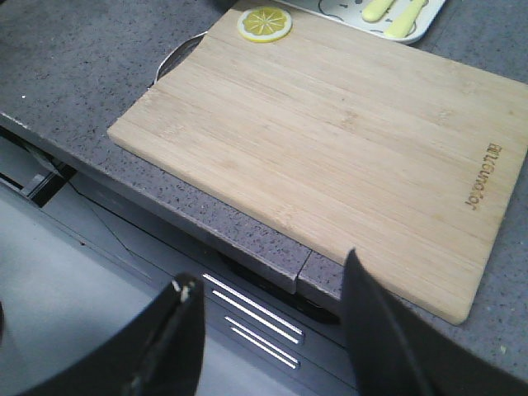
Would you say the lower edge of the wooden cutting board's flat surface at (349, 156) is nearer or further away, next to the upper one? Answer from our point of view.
nearer

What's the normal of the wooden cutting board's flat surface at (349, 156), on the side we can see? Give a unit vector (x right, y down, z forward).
(-0.05, -0.50, -0.87)

